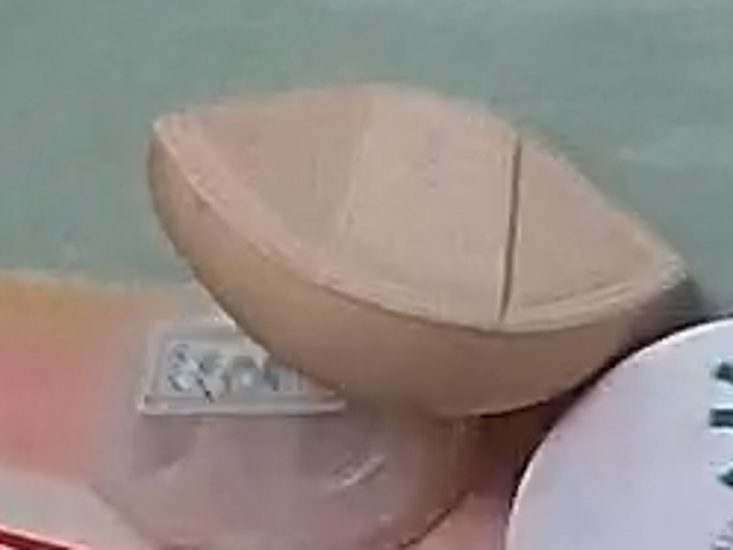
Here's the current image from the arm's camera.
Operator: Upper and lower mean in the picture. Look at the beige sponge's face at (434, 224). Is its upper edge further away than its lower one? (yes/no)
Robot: yes
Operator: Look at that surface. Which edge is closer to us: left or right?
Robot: left
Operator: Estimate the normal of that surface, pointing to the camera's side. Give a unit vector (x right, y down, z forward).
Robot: [0.22, -0.80, -0.56]
